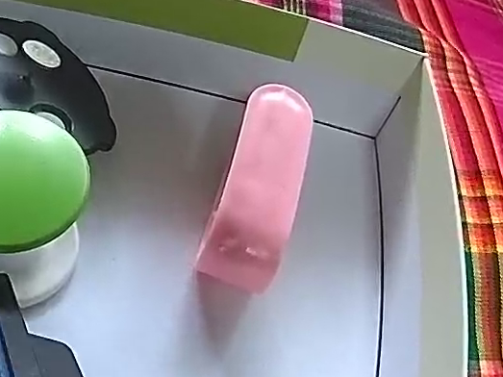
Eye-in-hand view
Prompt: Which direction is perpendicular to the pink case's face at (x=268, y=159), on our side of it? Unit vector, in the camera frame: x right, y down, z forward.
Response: [0.28, -0.43, -0.86]

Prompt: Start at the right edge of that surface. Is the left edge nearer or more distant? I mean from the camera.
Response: Nearer

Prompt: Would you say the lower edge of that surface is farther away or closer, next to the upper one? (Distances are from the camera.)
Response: Closer

